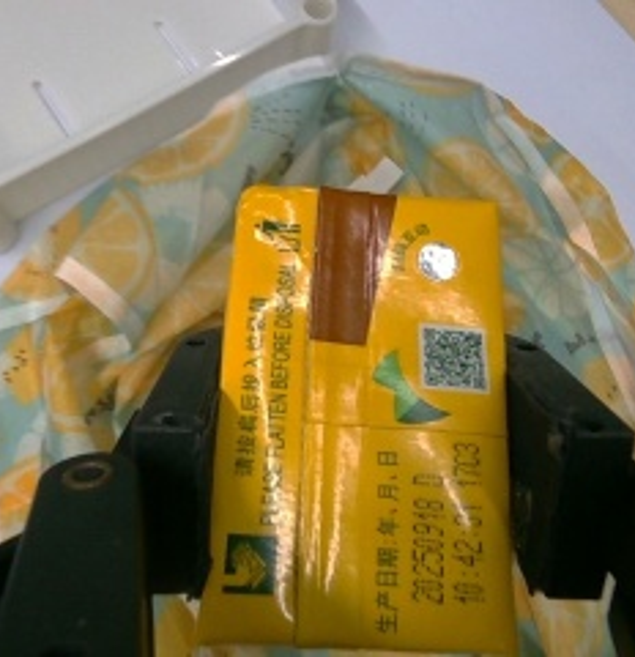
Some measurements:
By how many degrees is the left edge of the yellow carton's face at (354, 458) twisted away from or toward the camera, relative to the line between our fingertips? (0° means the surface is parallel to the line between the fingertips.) 0°
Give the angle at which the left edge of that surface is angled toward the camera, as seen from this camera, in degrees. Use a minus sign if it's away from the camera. 6
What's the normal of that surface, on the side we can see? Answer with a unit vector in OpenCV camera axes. x=0.05, y=-0.32, z=-0.95
